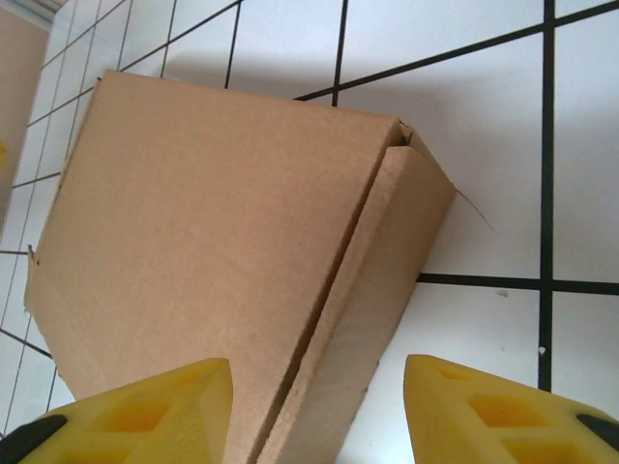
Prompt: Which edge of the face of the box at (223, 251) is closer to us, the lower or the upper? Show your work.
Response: Normal (right, down, forward): x=-0.59, y=-0.20, z=-0.78
Result: The lower edge

